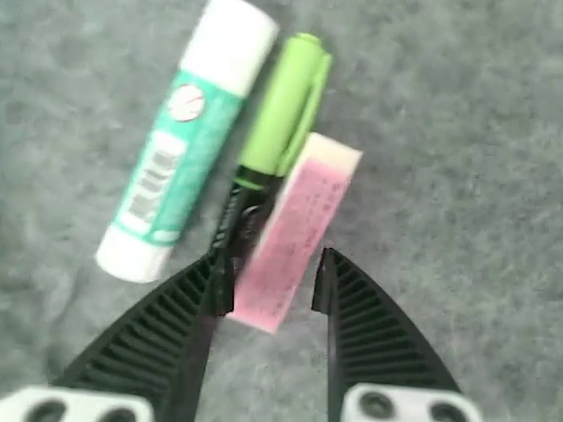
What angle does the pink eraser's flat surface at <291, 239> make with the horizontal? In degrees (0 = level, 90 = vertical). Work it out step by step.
Normal (right, down, forward): (0.01, 0.17, -0.99)
Up: (0.03, 0.16, -0.99)
Result: 1°.
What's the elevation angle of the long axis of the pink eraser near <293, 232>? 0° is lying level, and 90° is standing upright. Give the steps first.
Ends: lower <249, 327>; upper <336, 141>
Axis, upper to lower (right, down, forward): (-0.41, 0.90, 0.16)
Up: (0.03, 0.16, -0.99)
Result: 1°.
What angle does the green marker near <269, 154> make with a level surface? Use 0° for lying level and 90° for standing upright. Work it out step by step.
Ends: lower <223, 265>; upper <317, 38>
Axis, upper to lower (right, down, forward): (-0.39, 0.91, 0.12)
Up: (0.03, 0.16, -0.99)
Result: 1°.
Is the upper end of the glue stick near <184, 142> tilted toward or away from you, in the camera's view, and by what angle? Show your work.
Ends: upper <243, 0>; lower <125, 280>
Axis, lower to upper (right, down, forward): (0.40, -0.91, -0.08)
Result: Toward by 1°.
